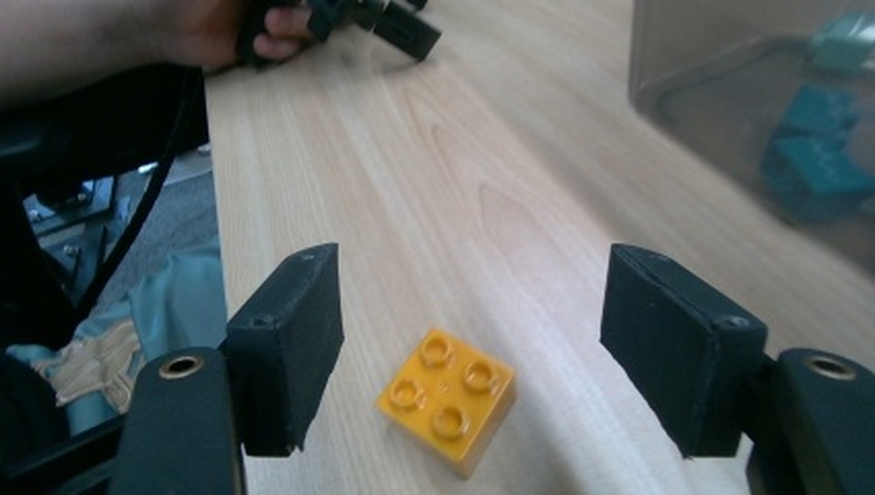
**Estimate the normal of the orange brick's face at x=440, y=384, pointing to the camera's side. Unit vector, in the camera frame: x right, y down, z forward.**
(-0.16, -0.60, -0.78)

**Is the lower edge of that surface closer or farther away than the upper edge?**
Closer

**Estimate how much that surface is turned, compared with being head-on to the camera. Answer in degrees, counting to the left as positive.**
9

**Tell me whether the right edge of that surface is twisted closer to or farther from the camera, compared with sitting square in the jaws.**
Closer

